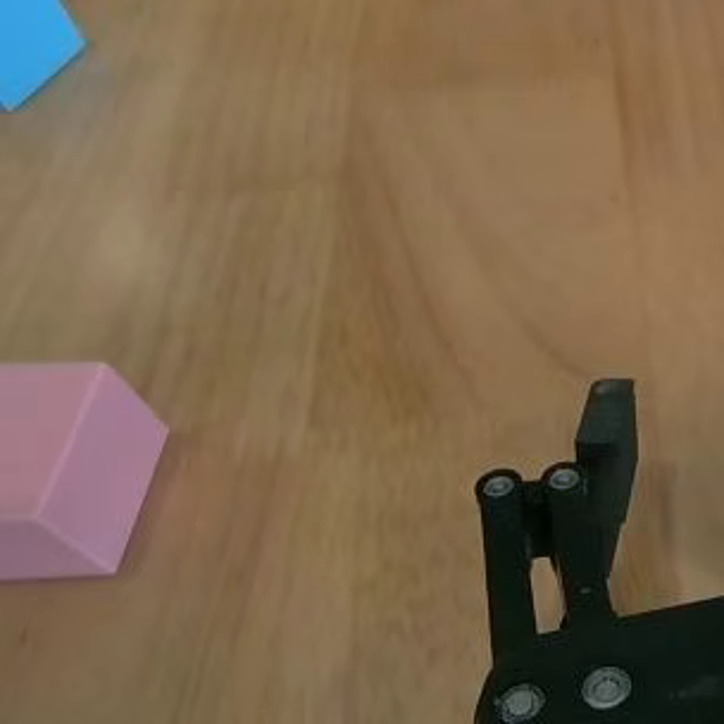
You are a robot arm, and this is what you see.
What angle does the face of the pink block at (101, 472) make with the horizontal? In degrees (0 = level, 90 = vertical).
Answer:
89°
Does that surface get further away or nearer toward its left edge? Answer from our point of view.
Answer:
nearer
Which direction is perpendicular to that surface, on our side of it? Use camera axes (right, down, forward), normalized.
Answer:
(0.94, 0.03, -0.33)
